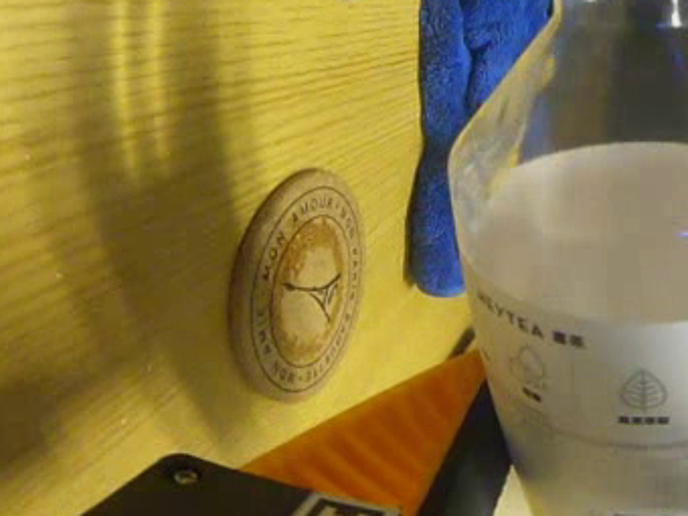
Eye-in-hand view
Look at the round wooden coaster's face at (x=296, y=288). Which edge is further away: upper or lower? lower
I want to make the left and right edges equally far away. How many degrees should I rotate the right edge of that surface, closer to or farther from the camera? turn it closer to the camera by 57°
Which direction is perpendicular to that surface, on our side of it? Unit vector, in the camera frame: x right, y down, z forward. [0.85, 0.23, -0.47]
